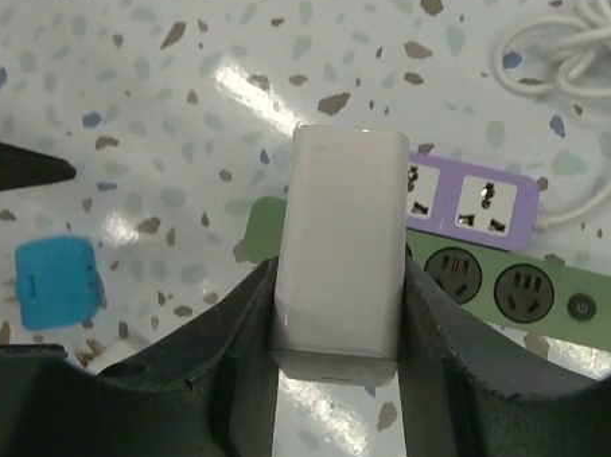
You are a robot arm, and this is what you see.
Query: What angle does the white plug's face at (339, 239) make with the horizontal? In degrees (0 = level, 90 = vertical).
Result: 17 deg
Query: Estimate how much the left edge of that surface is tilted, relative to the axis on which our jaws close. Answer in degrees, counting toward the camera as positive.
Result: 2
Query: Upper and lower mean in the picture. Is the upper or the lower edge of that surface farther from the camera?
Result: the upper edge
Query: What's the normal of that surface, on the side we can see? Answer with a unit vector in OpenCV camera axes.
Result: [-0.03, -0.32, -0.95]
